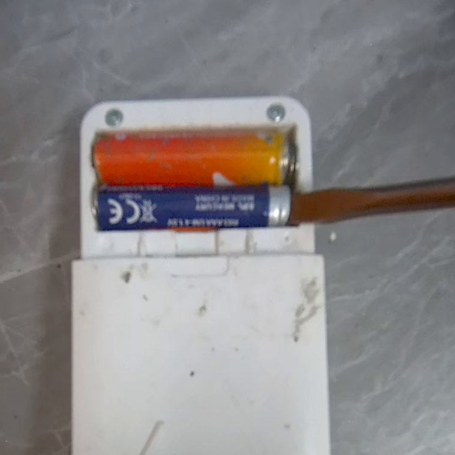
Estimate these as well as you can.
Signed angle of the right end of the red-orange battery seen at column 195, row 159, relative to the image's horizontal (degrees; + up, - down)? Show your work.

Ends: right column 296, row 158; left column 93, row 161
Result: 1

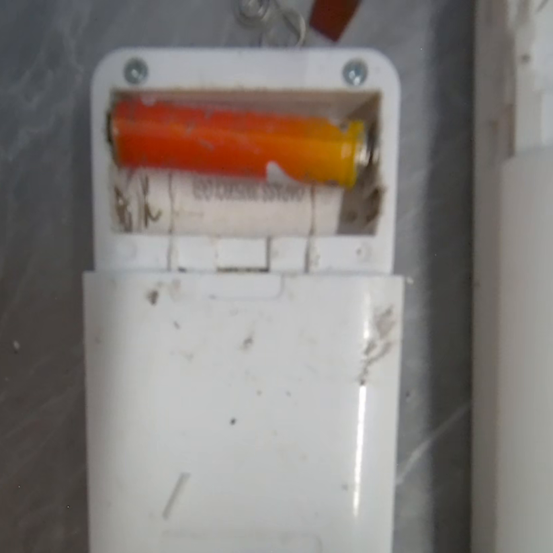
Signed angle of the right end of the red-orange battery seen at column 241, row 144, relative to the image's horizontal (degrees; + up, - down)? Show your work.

Ends: right column 371, row 160; left column 107, row 128
Result: -7

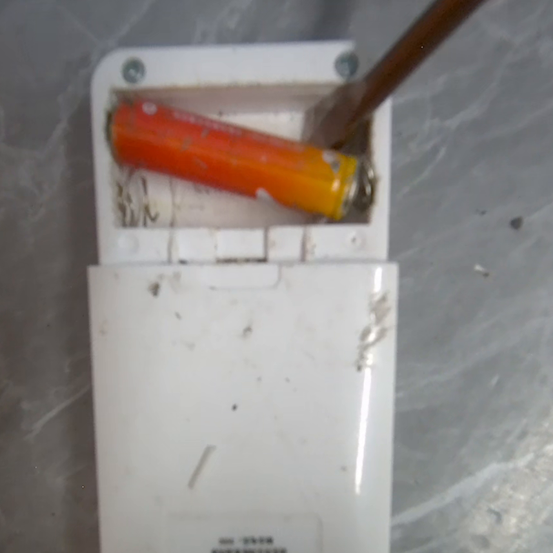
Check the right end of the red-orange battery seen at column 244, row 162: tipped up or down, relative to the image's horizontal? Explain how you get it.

Ends: right column 371, row 198; left column 108, row 122
Result: Down

